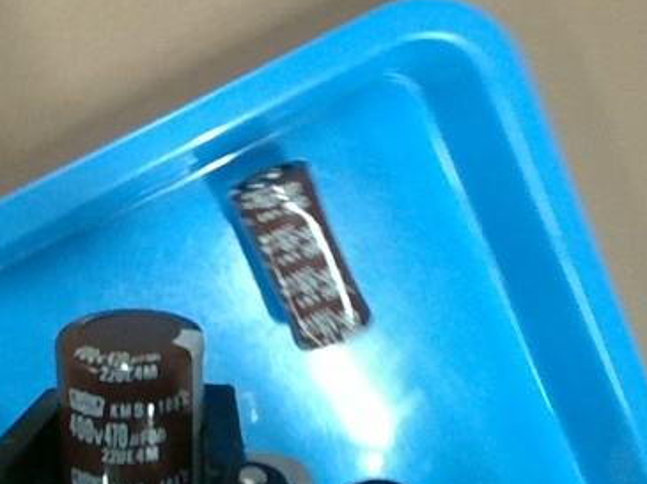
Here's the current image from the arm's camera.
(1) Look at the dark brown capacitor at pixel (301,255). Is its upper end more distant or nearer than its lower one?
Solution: Nearer.
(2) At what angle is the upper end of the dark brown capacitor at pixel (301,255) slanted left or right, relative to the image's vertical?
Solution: 25° left.
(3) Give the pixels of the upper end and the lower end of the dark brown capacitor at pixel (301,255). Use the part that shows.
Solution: (262,172) and (341,340)
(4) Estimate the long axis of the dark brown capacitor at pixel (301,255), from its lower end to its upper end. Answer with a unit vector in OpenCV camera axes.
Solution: [-0.39, -0.87, -0.30]
